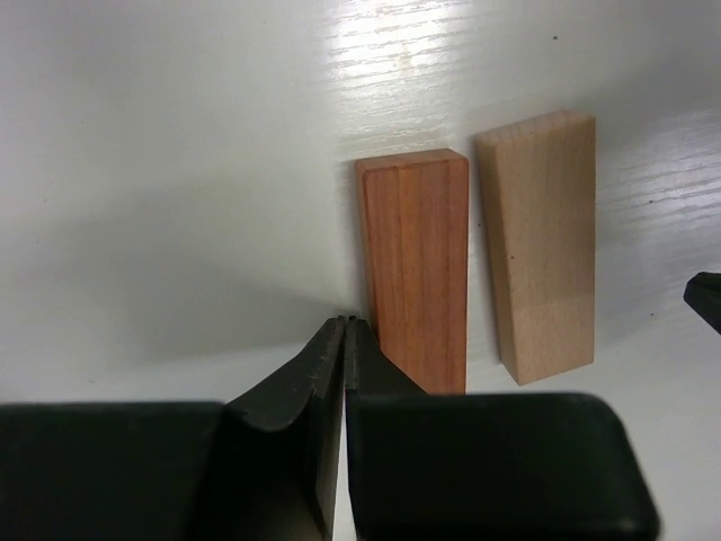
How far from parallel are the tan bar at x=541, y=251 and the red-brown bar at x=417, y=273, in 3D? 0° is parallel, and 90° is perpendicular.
6°

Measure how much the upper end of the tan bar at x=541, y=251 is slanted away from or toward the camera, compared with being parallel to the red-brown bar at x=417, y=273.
2° toward

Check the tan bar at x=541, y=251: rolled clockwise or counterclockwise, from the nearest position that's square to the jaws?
Counterclockwise

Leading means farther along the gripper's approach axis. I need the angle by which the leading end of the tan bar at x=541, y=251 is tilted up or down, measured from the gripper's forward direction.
67° up

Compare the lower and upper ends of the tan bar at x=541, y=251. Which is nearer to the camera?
Upper

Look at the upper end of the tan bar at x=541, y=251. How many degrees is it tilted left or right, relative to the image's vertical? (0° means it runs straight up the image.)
4° left

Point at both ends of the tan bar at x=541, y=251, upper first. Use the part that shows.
x=530, y=116 and x=551, y=385

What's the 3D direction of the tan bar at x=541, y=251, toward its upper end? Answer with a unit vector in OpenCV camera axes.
x=-0.25, y=-0.86, z=-0.44

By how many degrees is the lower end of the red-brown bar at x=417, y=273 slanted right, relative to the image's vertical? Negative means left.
6

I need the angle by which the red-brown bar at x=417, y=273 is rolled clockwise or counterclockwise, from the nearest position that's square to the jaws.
8° counterclockwise

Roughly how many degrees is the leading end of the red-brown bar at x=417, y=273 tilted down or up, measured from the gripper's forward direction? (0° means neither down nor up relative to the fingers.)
67° up

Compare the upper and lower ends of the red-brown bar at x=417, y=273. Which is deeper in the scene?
Lower

